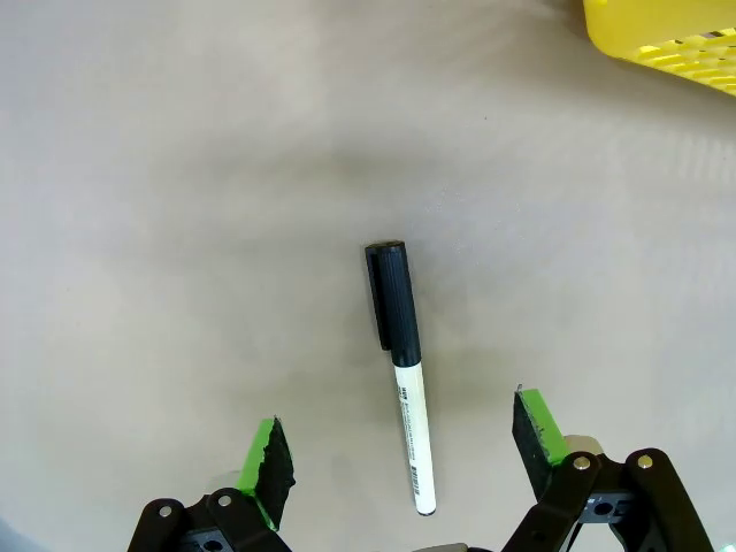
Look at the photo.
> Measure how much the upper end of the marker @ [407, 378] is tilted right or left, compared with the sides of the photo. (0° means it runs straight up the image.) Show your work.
Ends: upper [382, 242]; lower [430, 514]
Result: 10° left.
